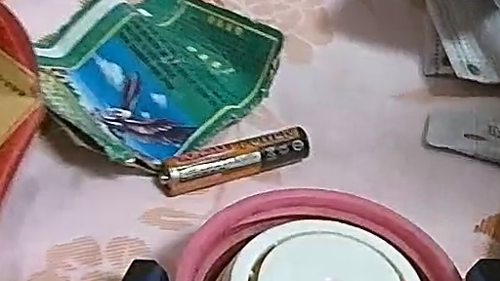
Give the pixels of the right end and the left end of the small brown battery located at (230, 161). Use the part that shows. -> (309, 141) and (152, 181)
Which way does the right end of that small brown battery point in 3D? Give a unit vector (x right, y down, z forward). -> [0.92, -0.23, 0.31]
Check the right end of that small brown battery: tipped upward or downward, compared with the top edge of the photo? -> up
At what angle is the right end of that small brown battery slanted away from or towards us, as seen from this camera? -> away by 16°
